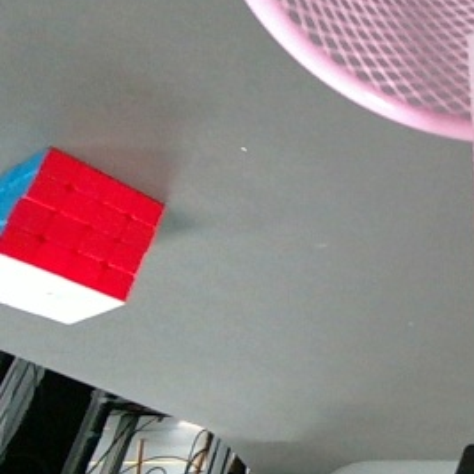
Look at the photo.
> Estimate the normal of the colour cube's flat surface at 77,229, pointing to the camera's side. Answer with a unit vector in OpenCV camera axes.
(0.52, -0.24, -0.82)
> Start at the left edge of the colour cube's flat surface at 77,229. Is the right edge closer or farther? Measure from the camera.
farther
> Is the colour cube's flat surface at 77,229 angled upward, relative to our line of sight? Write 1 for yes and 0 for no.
1
